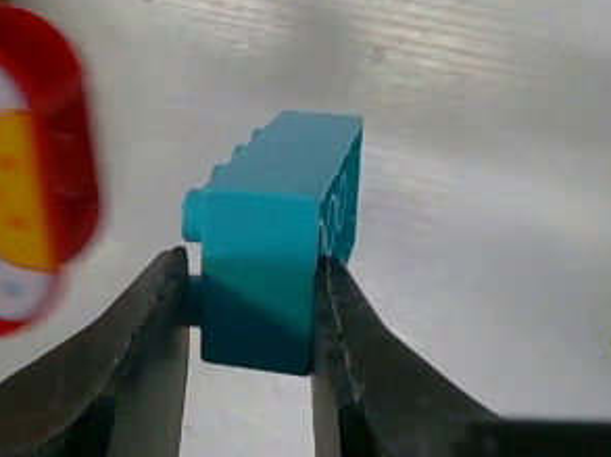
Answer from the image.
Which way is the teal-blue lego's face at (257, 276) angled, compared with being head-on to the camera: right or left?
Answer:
left
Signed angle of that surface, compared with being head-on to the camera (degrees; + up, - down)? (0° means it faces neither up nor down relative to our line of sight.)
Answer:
-22
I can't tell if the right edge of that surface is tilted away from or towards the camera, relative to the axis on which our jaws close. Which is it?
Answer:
towards
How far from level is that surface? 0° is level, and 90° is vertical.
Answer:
19°
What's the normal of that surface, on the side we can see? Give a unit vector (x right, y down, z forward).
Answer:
(-0.14, 0.31, -0.94)
